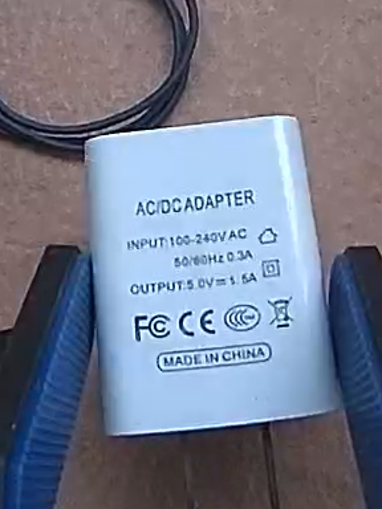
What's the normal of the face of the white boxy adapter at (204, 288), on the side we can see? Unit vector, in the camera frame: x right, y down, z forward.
[-0.09, -0.13, -0.99]
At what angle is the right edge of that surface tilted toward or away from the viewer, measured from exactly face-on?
Toward by 5 degrees
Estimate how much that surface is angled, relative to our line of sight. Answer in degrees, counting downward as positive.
-5
